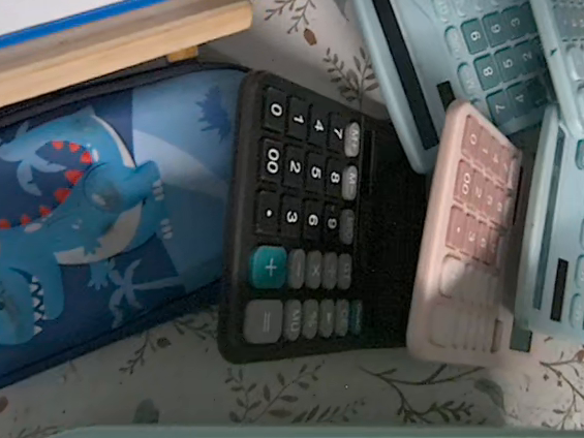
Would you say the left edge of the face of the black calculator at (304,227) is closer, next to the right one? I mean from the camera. Yes
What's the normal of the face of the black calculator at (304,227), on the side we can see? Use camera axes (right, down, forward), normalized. (0.80, 0.01, -0.60)
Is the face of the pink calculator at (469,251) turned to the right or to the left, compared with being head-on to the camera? Right
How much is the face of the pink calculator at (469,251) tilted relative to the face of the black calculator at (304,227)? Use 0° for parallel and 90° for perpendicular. 6 degrees
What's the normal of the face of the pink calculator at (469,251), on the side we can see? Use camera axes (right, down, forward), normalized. (0.78, 0.11, -0.61)
